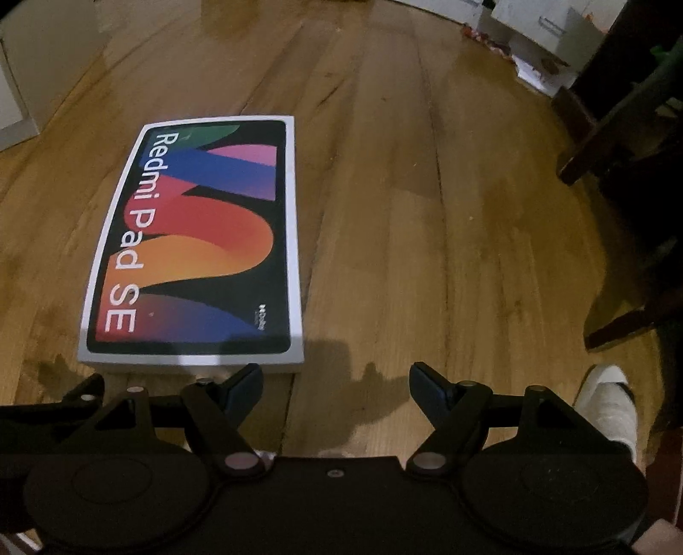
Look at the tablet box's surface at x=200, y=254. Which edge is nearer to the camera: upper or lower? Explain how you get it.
Normal (right, down, forward): [0.22, -0.43, -0.87]
Result: lower
